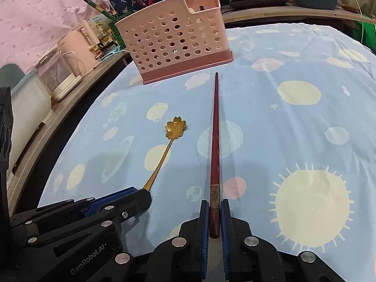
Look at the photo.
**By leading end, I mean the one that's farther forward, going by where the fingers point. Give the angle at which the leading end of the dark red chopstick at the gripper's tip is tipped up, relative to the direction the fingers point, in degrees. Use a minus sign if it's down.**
35

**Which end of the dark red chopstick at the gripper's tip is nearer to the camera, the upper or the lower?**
the lower end

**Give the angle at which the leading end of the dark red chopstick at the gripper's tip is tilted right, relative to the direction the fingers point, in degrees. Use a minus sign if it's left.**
1

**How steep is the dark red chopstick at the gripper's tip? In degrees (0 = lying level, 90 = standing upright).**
4 deg

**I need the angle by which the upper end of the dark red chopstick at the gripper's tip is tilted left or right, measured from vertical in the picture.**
right by 1 deg

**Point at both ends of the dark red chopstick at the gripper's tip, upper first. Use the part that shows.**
(216, 72) and (214, 238)

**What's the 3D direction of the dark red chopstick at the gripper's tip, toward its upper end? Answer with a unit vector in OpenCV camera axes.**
(0.11, -0.69, 0.71)

